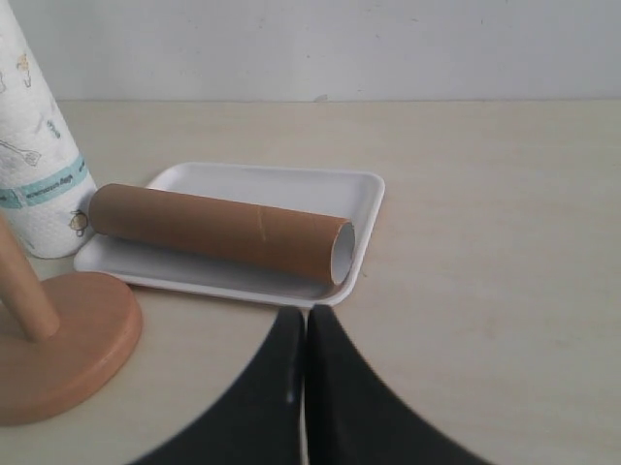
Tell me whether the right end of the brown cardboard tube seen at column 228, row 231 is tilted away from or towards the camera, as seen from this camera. towards
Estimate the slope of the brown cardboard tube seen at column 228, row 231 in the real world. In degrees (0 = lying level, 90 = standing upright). 1 deg
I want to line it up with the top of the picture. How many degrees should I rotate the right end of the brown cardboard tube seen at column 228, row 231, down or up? turn it up by 11 deg
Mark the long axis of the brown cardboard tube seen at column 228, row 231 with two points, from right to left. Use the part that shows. column 353, row 256 and column 90, row 204
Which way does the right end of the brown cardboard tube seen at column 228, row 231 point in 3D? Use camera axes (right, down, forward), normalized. x=0.89, y=0.16, z=-0.43
